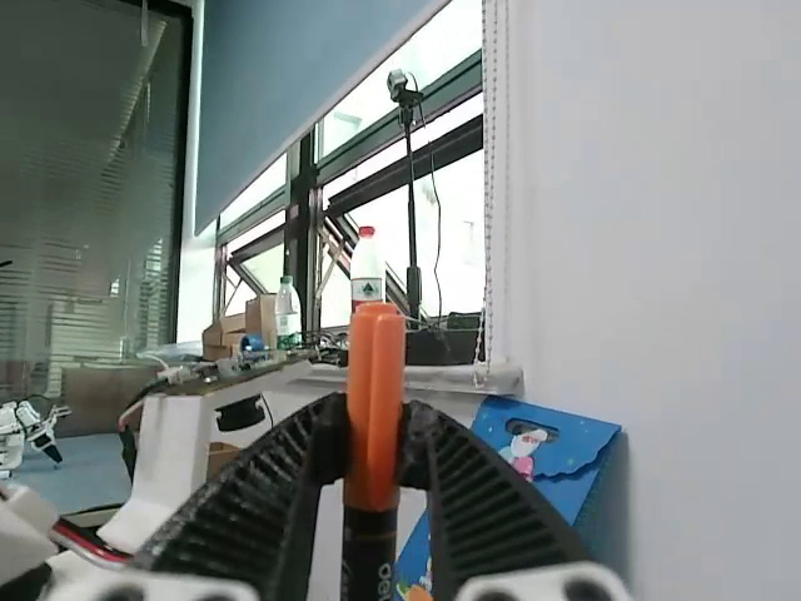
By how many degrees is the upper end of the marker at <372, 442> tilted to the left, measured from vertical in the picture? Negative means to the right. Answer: -2
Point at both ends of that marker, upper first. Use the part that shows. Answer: <377, 303> and <367, 600>
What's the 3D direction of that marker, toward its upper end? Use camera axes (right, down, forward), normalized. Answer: [0.03, -1.00, 0.04]
